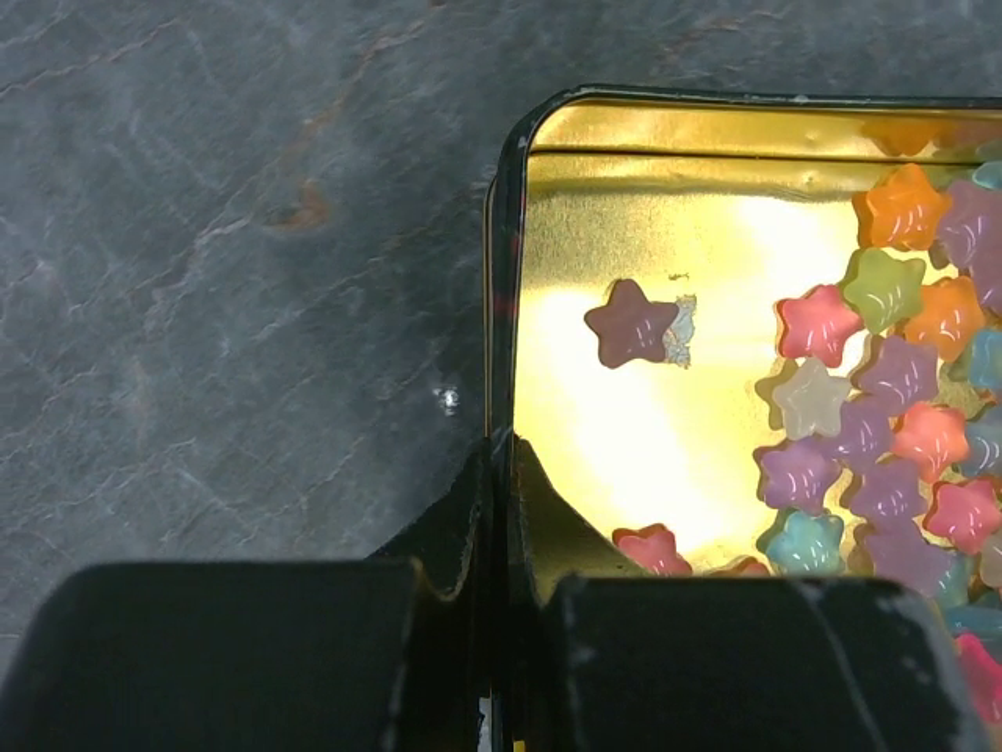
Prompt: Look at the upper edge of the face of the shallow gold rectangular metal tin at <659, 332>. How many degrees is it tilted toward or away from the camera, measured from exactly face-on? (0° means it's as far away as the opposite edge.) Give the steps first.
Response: Normal (right, down, forward): [0.00, 0.08, -1.00]
Result: toward the camera by 1°

